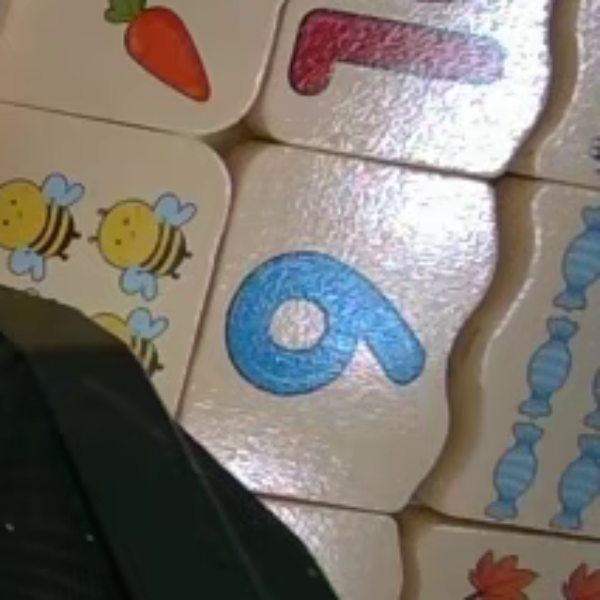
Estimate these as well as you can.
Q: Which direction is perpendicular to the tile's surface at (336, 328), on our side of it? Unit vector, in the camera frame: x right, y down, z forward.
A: x=0.48, y=0.25, z=-0.84
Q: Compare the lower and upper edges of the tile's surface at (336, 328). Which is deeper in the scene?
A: the lower edge
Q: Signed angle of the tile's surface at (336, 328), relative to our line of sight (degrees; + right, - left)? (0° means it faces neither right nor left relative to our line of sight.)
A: 31
